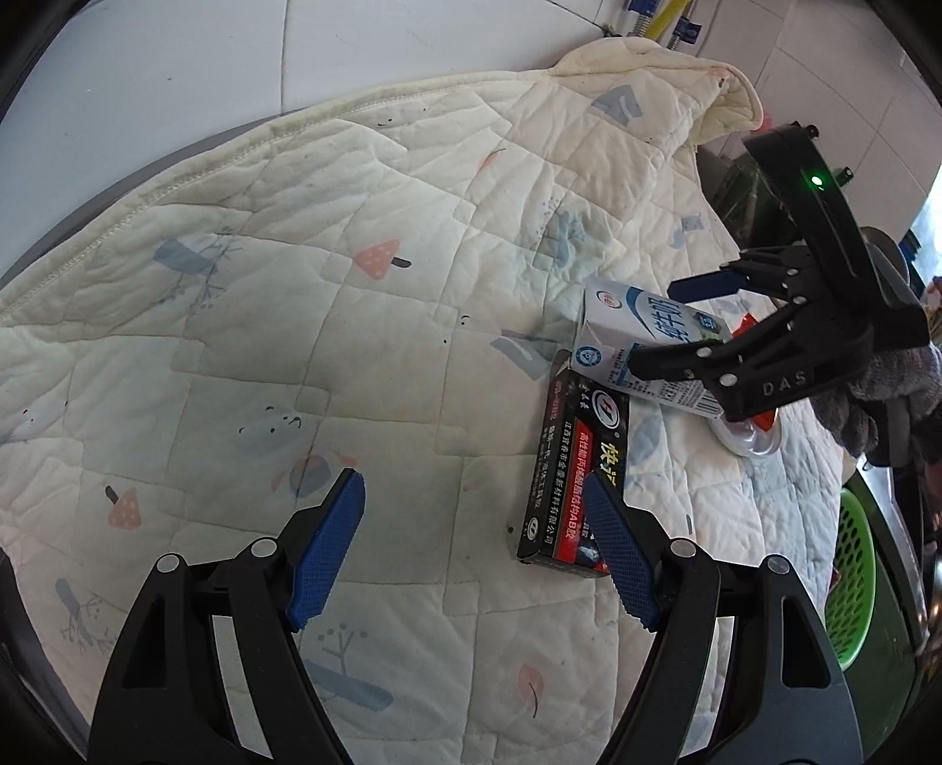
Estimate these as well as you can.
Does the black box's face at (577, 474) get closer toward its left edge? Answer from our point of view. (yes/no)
Yes
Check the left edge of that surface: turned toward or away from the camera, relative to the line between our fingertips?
Toward
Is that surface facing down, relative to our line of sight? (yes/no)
No
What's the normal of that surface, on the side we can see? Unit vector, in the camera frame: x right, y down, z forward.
(0.34, -0.51, -0.79)
